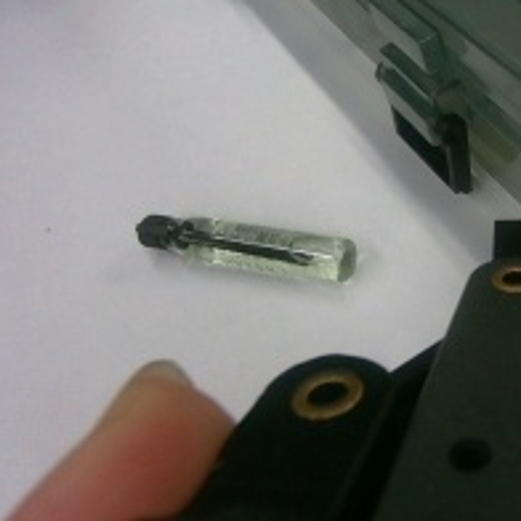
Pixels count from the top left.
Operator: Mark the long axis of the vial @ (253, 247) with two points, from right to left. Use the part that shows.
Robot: (356, 262) and (135, 231)
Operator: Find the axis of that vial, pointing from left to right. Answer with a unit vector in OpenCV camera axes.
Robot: x=0.84, y=0.15, z=-0.53
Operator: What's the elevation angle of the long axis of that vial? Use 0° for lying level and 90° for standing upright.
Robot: 1 degree
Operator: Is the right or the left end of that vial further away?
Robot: The left end
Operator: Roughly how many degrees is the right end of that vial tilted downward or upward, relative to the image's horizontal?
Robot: 8 degrees downward
